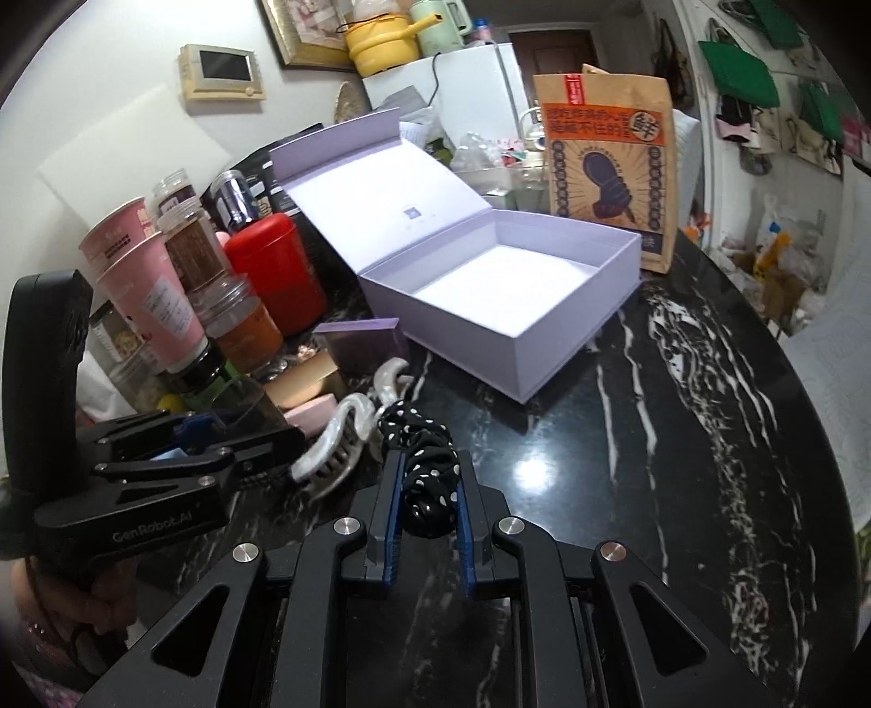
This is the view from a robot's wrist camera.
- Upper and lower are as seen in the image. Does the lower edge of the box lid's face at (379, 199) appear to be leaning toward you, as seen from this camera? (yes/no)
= yes
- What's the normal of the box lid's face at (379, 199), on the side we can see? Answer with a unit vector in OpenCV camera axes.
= x=0.16, y=-0.37, z=-0.92
